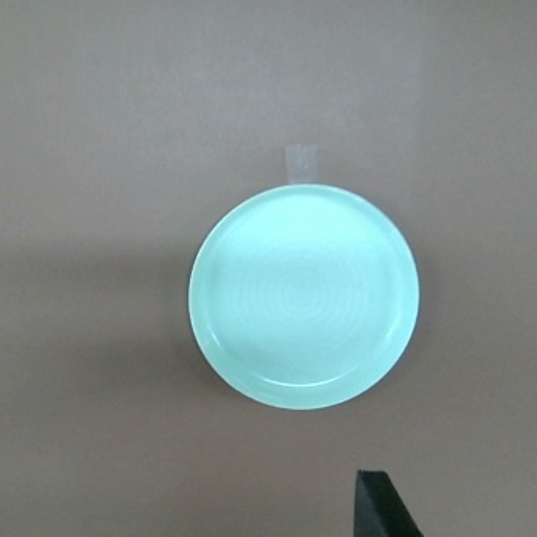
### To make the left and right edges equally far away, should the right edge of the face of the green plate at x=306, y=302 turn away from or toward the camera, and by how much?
turn it toward the camera by 7 deg

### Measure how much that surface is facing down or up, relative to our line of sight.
down by 13 deg

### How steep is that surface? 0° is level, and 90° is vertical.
1 deg

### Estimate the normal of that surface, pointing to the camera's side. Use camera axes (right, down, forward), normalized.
x=0.05, y=0.16, z=-0.99

